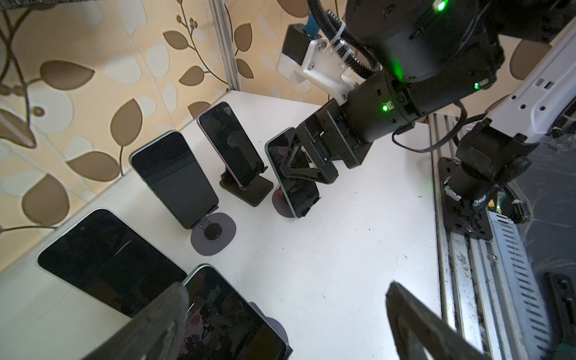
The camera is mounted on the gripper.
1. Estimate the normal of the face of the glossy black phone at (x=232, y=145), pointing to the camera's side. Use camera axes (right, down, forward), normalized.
[0.67, -0.02, -0.74]
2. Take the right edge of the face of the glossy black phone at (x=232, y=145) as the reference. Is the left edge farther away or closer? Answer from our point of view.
closer
